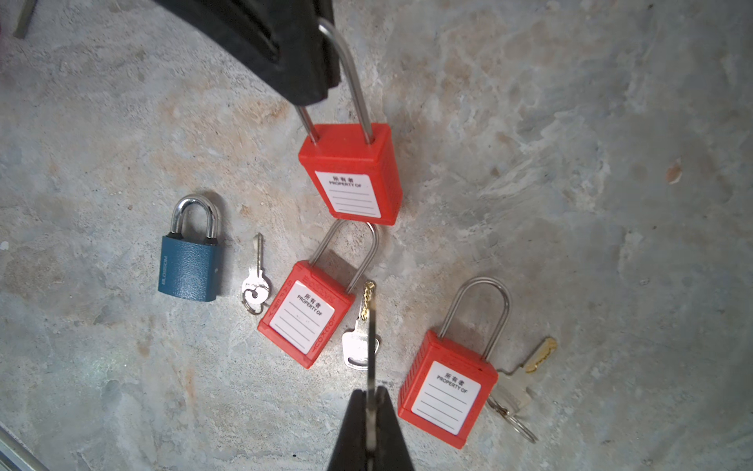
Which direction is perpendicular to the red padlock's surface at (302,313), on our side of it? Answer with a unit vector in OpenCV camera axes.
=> x=-0.11, y=-0.03, z=-0.99
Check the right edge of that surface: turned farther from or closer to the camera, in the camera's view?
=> Closer to the camera.
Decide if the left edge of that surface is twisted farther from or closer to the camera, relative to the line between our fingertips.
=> Farther from the camera.
